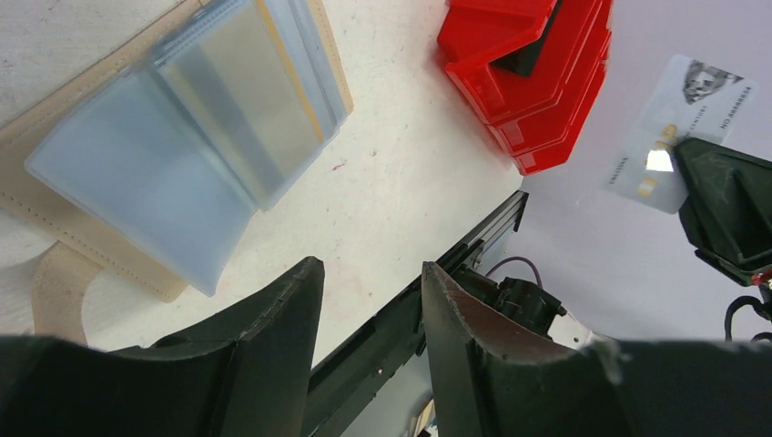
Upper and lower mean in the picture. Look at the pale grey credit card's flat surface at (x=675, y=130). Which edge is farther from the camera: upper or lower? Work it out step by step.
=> Normal (right, down, forward): [-0.13, 0.31, -0.94]
Result: The lower edge
